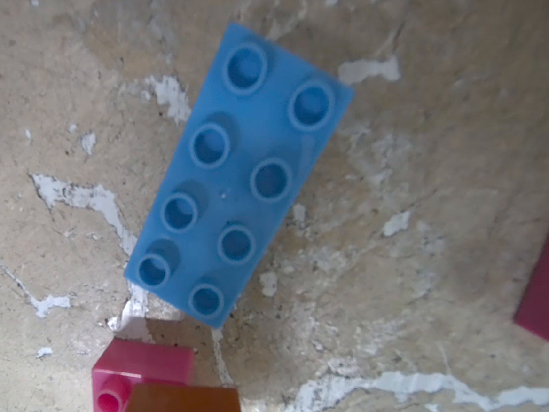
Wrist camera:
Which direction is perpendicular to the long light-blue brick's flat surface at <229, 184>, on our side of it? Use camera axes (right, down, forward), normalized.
[0.12, 0.08, -0.99]
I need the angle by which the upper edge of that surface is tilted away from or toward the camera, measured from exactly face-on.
toward by 1°
